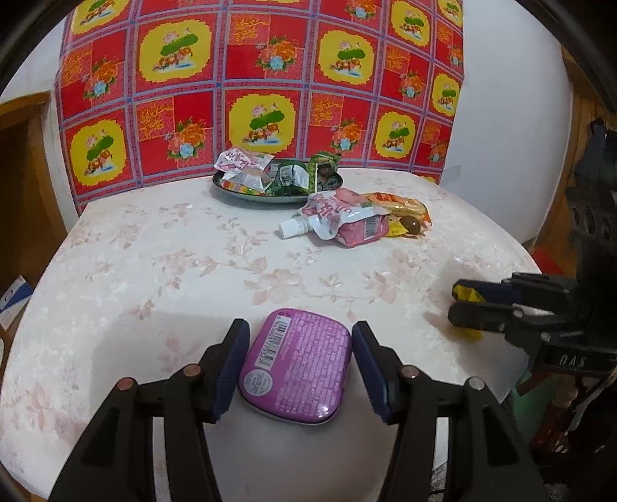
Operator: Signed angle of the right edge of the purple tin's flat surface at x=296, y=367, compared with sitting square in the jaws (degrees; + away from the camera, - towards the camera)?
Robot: 3
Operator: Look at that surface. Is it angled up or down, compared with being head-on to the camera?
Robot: Up
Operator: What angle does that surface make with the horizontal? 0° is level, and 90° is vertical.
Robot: 5°
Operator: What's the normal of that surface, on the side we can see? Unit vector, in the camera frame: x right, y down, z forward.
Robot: (0.09, -0.76, -0.65)
